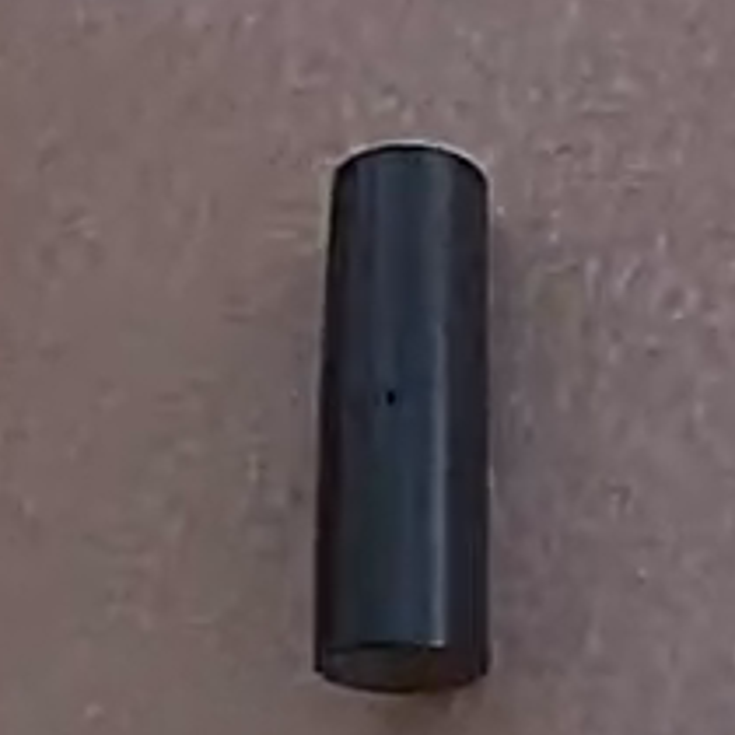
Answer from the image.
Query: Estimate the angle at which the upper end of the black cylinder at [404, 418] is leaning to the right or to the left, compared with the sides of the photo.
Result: To the right by 1°
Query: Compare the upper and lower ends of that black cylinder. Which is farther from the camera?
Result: The upper end
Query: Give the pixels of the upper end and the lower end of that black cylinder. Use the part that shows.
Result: [412, 142] and [403, 694]
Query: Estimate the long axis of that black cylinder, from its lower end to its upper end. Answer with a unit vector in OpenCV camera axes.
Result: [0.03, -0.92, 0.39]
